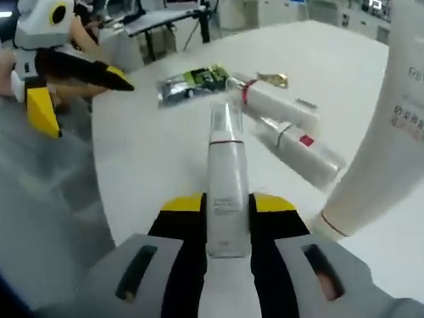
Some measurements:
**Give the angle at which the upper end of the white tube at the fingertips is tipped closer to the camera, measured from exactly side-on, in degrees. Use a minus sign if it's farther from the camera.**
-22

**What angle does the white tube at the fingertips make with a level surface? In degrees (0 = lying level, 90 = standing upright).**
12°

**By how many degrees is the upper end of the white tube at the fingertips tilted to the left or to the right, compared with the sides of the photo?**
0°

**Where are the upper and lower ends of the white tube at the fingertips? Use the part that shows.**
(226, 103) and (227, 257)

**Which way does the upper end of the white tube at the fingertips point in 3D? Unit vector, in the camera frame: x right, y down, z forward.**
(0.04, -0.91, 0.42)

